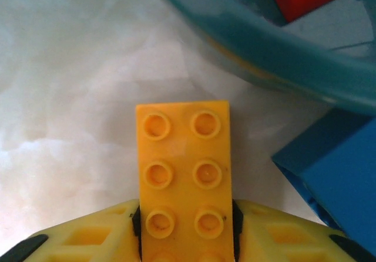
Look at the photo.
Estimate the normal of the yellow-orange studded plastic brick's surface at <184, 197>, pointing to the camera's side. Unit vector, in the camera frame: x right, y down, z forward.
[-0.07, 0.04, -1.00]
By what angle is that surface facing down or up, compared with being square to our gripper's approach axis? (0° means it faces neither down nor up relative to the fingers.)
up by 25 deg
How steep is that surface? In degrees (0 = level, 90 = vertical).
1 deg
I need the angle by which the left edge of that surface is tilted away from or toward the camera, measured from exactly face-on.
away from the camera by 5 deg
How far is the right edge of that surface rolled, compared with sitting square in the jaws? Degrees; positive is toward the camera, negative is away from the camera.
4
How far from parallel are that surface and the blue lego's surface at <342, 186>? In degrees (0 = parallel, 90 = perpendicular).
4 deg
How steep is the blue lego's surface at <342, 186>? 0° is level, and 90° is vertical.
2 deg
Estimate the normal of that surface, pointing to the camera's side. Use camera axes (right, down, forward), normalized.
[-0.13, 0.02, -0.99]
